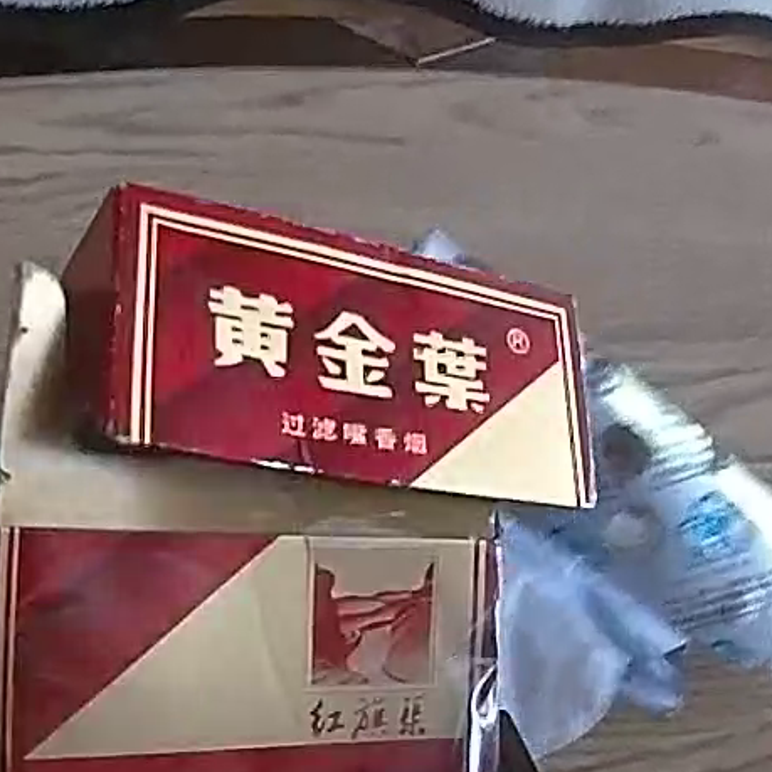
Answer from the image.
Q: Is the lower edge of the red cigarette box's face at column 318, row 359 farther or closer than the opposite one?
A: Closer
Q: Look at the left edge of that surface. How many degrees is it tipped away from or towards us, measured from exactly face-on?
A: 29 degrees towards
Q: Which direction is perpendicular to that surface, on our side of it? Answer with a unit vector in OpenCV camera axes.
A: x=0.51, y=-0.29, z=-0.81
